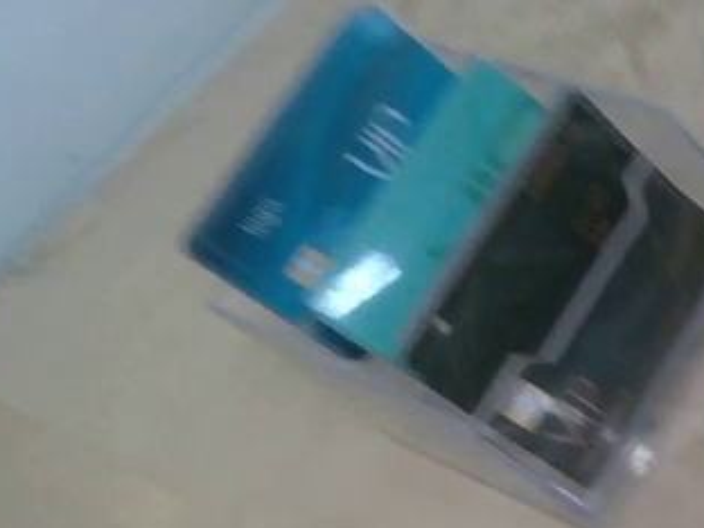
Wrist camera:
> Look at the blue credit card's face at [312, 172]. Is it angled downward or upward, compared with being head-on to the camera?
upward
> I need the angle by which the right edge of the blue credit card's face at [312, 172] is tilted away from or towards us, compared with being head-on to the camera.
away from us by 5 deg
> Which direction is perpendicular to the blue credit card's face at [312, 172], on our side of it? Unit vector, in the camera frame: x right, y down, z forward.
(0.12, -0.18, -0.98)
